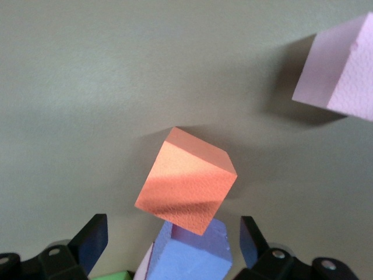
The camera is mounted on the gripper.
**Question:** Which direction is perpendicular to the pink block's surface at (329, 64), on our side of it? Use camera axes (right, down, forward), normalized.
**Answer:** x=-0.96, y=-0.26, z=-0.01

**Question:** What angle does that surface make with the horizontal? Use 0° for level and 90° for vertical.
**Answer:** 90 degrees

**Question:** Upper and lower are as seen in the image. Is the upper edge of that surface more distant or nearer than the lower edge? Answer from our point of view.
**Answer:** More distant

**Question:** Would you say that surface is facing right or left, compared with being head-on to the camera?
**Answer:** Left

